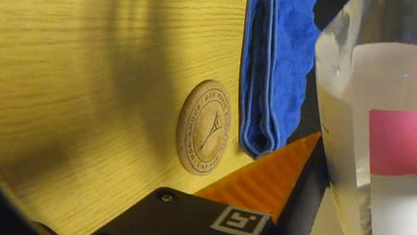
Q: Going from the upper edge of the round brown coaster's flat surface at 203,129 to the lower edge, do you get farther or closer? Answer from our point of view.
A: Farther
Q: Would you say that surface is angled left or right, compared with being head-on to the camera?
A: Right
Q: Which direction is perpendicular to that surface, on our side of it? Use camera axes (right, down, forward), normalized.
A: (0.84, 0.24, -0.49)
